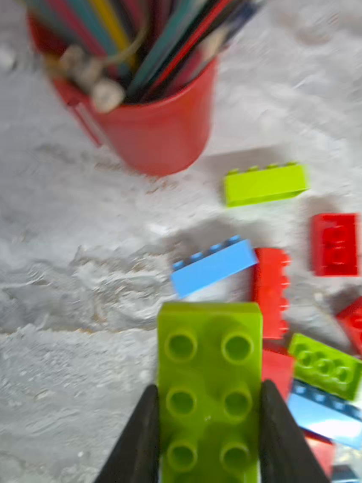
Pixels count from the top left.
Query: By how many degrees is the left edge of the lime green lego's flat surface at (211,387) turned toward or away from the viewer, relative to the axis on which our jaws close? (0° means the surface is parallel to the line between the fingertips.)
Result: 0°.
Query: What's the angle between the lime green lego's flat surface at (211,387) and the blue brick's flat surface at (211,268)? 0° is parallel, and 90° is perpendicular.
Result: 5°.
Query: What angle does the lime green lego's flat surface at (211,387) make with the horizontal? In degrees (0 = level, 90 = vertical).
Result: 5°.
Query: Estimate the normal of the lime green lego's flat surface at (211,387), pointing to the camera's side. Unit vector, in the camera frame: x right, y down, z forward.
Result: x=-0.09, y=0.02, z=-1.00
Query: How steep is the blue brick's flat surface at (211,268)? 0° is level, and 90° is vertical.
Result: 1°.
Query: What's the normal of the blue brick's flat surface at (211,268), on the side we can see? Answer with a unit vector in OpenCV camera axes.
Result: x=-0.03, y=-0.04, z=-1.00
